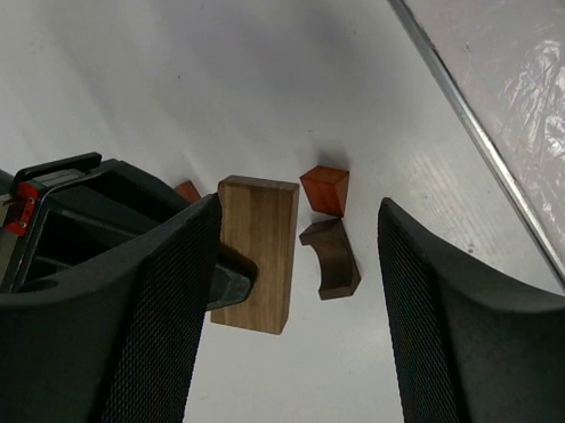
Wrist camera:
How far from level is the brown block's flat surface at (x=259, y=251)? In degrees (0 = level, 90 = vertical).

10 degrees

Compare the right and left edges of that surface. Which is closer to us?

Right

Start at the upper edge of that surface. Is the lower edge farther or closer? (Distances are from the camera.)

Farther

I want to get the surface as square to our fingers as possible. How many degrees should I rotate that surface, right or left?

Turn it 14 degrees right

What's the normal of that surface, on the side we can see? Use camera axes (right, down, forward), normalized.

(-0.26, 0.27, -0.93)

